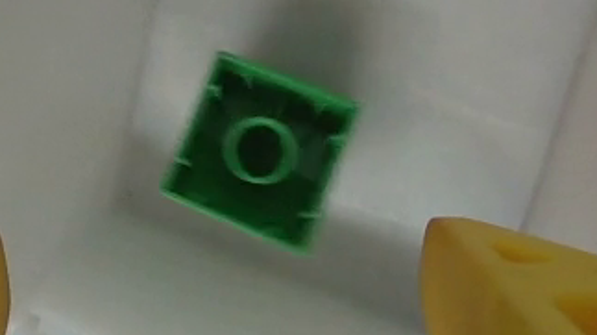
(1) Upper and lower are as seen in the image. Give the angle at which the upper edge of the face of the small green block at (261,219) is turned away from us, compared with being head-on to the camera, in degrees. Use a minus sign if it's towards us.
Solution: -11
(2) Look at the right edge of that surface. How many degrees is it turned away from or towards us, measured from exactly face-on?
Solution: towards us by 6 degrees
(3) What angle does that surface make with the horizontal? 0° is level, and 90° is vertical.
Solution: 18 degrees
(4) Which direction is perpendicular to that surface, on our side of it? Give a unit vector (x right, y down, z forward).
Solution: [-0.06, 0.12, -0.99]
